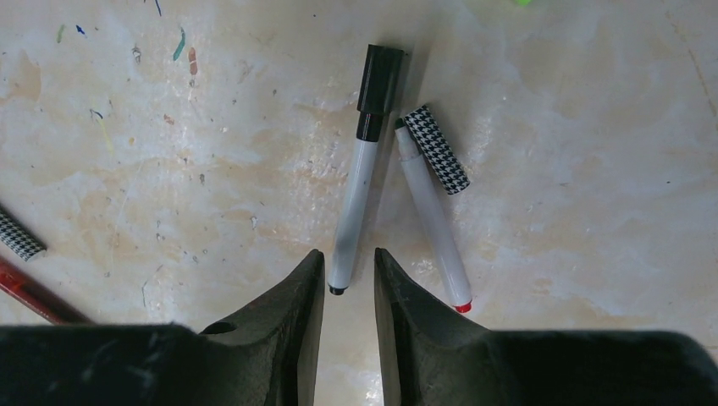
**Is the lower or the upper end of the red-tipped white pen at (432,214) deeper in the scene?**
lower

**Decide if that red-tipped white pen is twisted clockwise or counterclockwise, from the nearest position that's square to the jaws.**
counterclockwise

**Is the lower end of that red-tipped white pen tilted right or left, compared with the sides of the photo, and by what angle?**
right by 20 deg

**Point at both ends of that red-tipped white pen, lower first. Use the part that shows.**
(467,312) and (397,119)

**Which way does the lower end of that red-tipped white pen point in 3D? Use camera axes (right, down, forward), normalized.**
x=0.37, y=0.89, z=0.27

